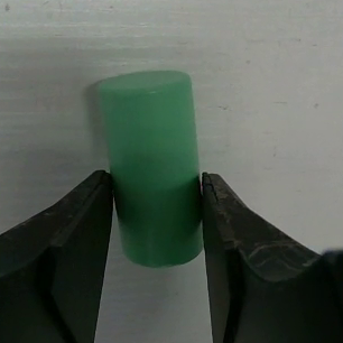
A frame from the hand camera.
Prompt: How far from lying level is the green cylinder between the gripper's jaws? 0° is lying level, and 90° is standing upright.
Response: 2 degrees.

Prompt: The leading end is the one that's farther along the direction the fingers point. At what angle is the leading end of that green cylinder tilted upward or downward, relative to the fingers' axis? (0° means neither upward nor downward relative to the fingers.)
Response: 55 degrees up.

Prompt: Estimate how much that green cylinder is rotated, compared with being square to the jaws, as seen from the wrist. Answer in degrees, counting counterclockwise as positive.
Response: 6

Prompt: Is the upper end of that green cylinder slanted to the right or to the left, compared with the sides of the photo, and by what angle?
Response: 6 degrees left.

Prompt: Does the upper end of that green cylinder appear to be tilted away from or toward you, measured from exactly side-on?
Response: Toward.

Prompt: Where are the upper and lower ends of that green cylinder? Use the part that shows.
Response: 144,71 and 165,266

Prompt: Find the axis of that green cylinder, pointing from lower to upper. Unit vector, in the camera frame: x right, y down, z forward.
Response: (-0.09, -0.93, -0.36)

